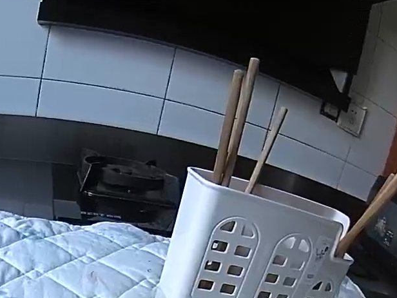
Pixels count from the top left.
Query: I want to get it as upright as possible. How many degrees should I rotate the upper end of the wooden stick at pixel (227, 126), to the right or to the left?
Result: Turn it 3 degrees to the right.
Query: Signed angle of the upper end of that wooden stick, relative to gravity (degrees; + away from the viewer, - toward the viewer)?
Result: -25
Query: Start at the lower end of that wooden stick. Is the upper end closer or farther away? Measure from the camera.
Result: Closer.
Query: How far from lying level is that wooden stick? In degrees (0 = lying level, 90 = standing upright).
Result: 65 degrees.
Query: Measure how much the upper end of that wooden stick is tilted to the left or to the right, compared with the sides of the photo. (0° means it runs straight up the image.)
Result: 11 degrees to the right.
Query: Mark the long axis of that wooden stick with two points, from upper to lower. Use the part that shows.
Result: (238, 69) and (215, 183)
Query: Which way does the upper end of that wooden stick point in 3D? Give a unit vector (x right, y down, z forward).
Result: [0.16, -0.85, -0.50]
